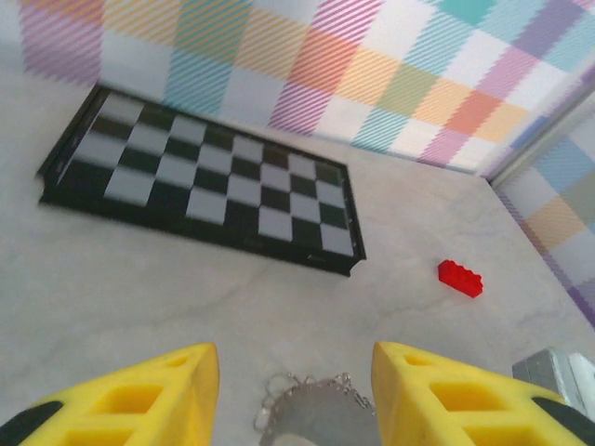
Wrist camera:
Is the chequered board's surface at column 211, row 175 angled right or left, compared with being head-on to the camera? Right.
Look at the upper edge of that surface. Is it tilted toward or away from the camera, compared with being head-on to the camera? Away.
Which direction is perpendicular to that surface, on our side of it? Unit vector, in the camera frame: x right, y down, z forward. x=0.41, y=-0.62, z=-0.67
